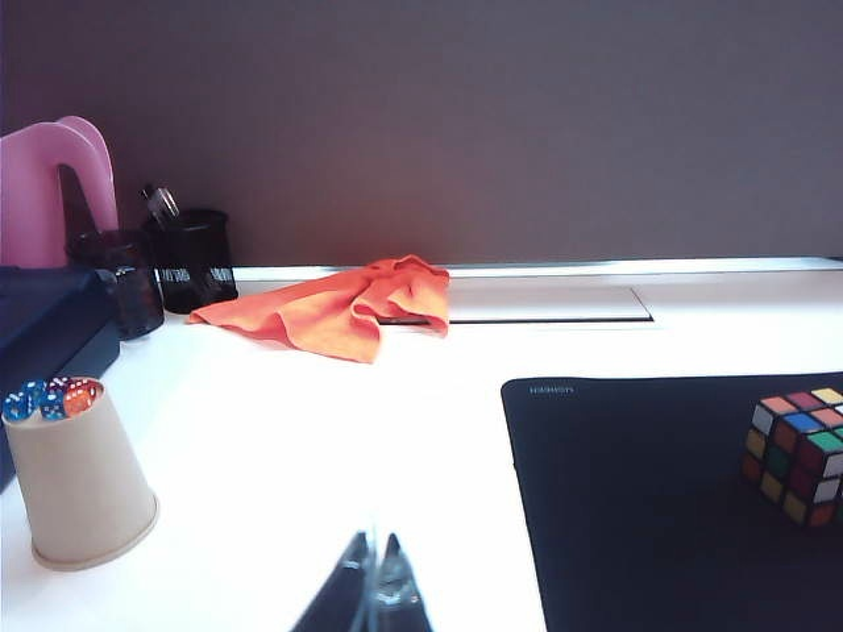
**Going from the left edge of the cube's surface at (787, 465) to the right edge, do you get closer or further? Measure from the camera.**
closer

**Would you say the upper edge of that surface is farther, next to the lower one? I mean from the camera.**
no

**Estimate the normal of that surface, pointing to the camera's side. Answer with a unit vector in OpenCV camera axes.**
[-0.97, 0.11, -0.22]

